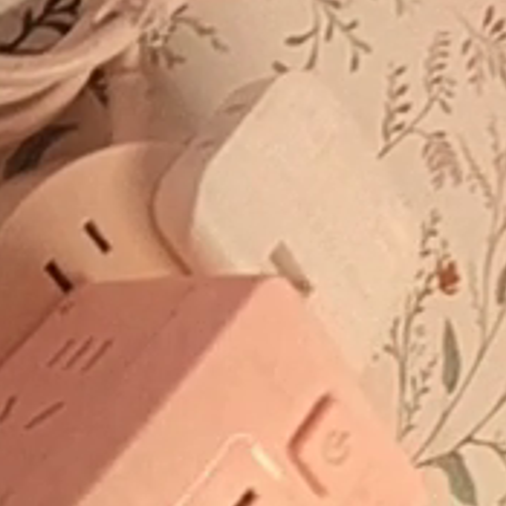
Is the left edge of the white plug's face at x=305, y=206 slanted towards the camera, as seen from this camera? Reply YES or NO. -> YES
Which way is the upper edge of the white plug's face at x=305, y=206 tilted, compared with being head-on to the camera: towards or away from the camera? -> Away
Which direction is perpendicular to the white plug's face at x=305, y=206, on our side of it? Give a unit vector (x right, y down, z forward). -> [0.66, -0.08, -0.75]
